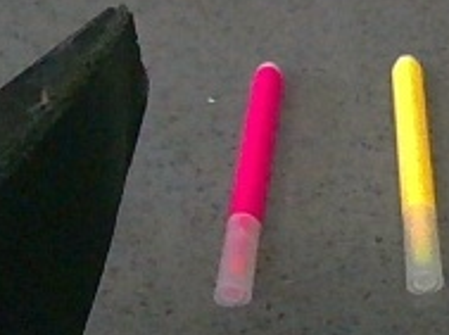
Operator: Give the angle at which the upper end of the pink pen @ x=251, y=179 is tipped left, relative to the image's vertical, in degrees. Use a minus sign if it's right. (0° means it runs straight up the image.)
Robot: -9
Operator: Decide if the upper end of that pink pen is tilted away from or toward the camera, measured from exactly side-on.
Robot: away
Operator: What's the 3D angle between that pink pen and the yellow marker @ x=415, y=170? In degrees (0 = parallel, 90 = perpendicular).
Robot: 3°
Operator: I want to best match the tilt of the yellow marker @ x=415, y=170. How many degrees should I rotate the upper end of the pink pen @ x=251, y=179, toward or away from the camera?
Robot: 0°
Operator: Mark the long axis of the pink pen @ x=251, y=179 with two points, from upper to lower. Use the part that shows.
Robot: x=269, y=62 and x=232, y=306
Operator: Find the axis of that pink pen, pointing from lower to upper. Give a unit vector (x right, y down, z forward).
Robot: [0.12, -0.77, 0.62]
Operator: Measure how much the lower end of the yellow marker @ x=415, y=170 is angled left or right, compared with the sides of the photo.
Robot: right by 5°
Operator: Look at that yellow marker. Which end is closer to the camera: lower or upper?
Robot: lower
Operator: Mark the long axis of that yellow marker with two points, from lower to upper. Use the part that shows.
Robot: x=426, y=292 and x=405, y=55
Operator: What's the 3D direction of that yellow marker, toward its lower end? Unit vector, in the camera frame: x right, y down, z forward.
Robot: [-0.06, 0.78, -0.62]
